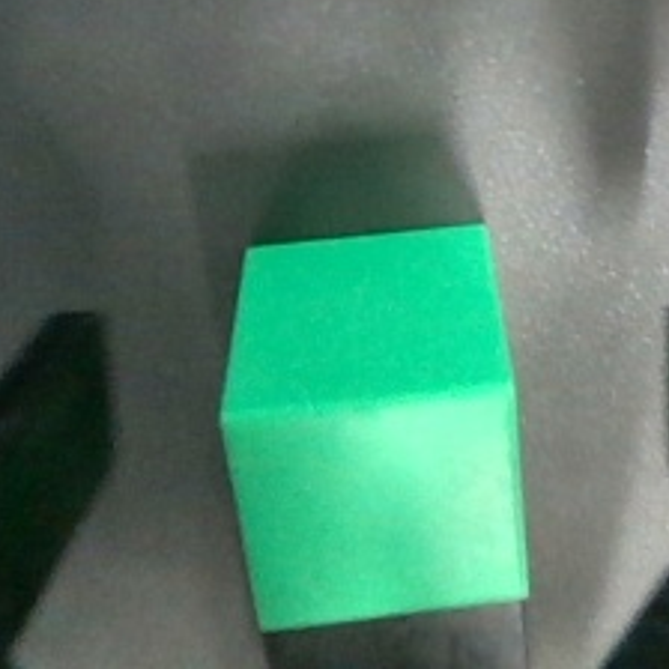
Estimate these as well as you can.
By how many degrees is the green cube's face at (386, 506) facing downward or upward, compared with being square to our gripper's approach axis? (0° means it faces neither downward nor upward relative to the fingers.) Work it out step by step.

Normal (right, down, forward): [0.00, 0.59, -0.81]
Fingers: [0.11, -0.39, 0.92]
Result: 14 degrees downward.

